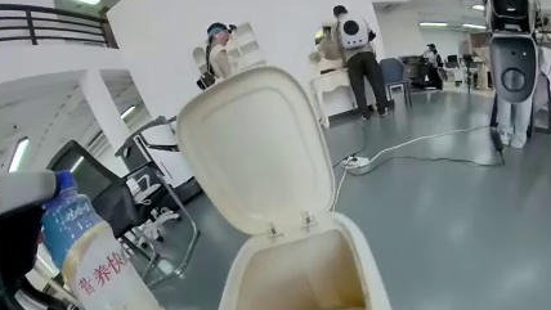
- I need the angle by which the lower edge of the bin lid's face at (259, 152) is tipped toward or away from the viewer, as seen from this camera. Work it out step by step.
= Normal (right, down, forward): x=-0.09, y=0.37, z=-0.93
Result: 21 deg away from the viewer
